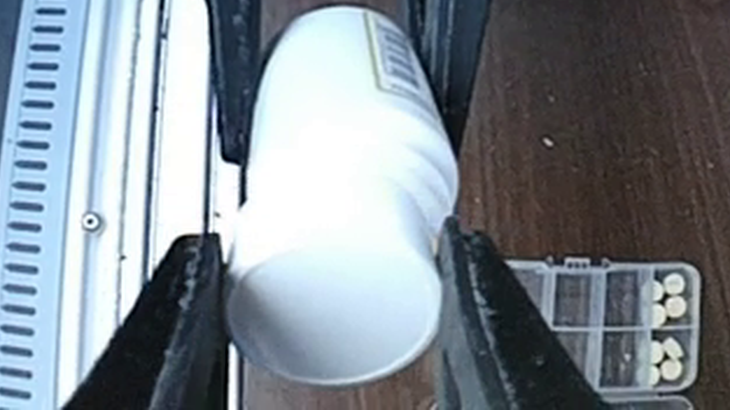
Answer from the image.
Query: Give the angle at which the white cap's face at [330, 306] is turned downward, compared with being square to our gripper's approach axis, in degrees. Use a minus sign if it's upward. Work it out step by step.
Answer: Normal (right, down, forward): (0.07, 0.51, -0.86)
Fingers: (-0.04, -0.76, 0.65)
Result: -19
